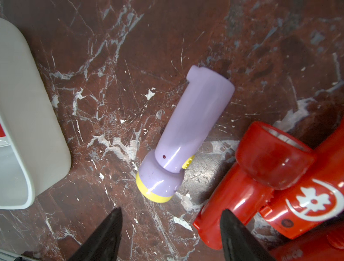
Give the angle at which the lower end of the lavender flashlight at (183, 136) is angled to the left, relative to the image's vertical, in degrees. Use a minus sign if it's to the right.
29

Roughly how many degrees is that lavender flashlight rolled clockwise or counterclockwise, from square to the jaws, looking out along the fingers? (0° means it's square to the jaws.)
28 deg clockwise.

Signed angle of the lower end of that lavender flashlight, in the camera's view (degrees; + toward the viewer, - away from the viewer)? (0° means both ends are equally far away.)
-21

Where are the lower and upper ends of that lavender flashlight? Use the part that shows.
(148, 198) and (218, 73)

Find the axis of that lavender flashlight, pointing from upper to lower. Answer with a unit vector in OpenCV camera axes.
x=-0.47, y=0.83, z=0.30

